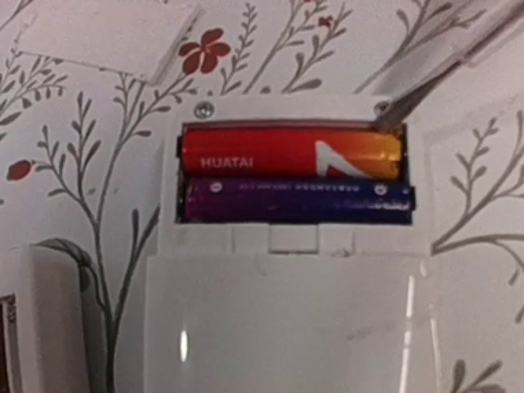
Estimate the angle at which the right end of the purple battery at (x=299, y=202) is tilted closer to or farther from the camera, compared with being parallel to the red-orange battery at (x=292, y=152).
1° closer
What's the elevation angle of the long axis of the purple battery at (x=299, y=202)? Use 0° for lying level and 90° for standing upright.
8°
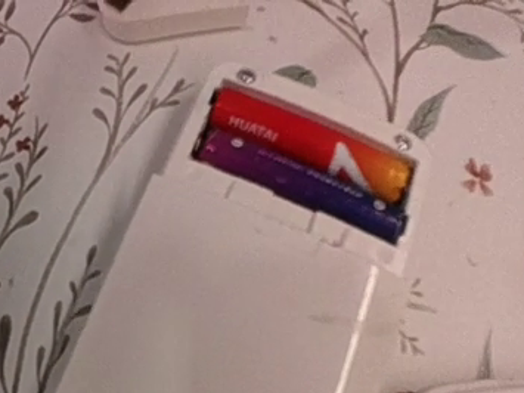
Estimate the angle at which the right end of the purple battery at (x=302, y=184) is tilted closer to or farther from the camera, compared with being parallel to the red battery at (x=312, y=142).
2° farther
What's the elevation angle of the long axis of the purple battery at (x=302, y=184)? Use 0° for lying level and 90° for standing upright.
1°
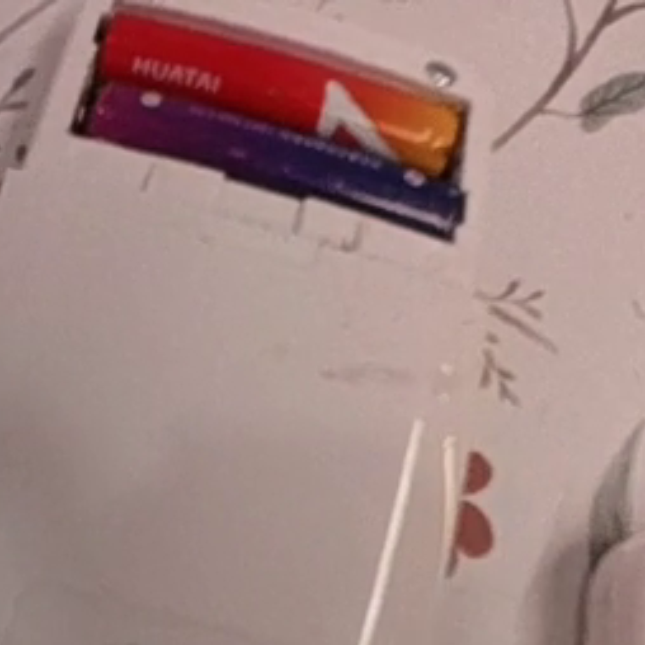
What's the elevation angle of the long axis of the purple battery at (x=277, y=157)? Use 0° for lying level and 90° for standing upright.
2°
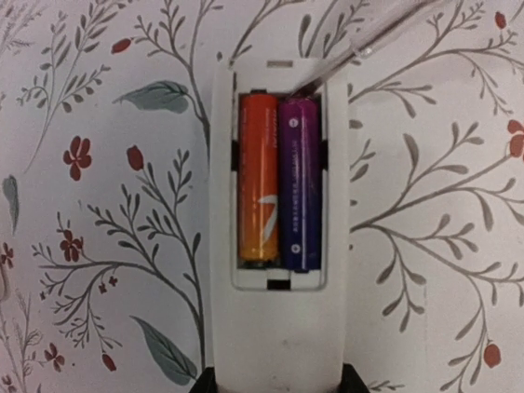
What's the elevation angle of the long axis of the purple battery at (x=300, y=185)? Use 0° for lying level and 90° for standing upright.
0°
